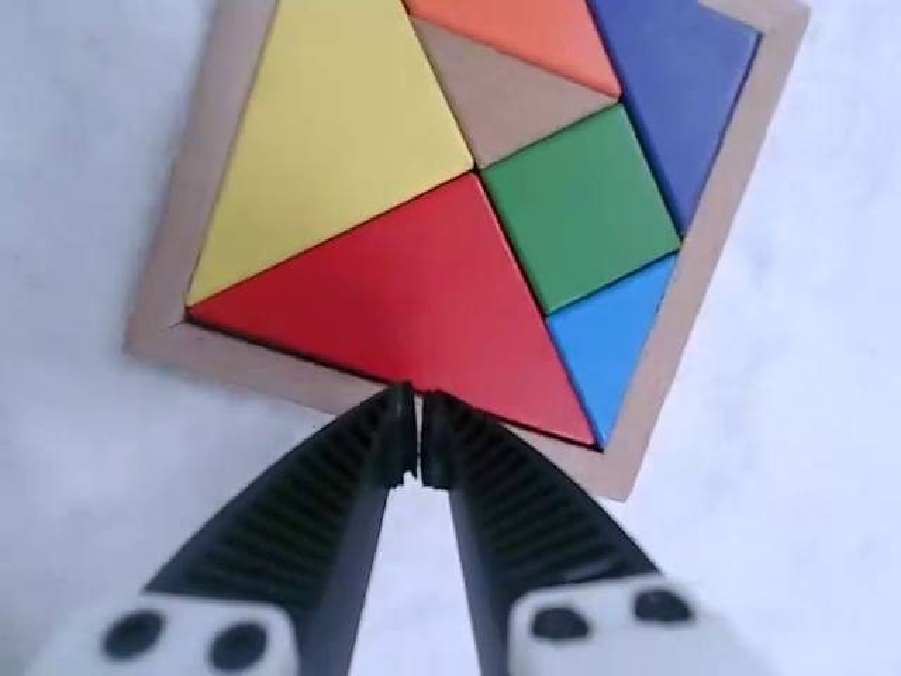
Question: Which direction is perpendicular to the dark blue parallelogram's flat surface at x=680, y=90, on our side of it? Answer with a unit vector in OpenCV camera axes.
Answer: (0.08, 0.06, -0.99)

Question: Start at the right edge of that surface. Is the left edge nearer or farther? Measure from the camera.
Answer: nearer

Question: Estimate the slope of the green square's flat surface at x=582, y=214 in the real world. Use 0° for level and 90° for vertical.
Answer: 1°

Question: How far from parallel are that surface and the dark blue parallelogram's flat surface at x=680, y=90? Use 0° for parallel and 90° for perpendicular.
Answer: 1°

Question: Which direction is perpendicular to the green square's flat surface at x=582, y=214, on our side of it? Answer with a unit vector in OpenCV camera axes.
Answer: (0.06, 0.06, -1.00)

